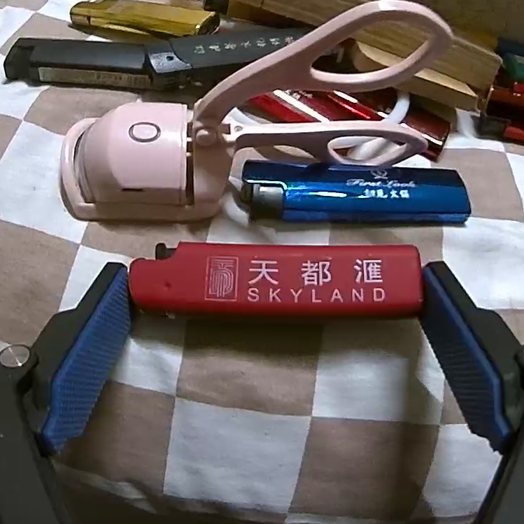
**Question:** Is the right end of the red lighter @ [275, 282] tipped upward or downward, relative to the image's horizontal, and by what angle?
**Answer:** 1 degree downward.

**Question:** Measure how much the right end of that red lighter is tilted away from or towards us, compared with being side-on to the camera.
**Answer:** 3 degrees towards us.

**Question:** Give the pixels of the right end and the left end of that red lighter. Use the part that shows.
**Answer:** [423, 279] and [127, 274]

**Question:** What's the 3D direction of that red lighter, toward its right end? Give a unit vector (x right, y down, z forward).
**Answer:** [1.00, 0.02, -0.08]

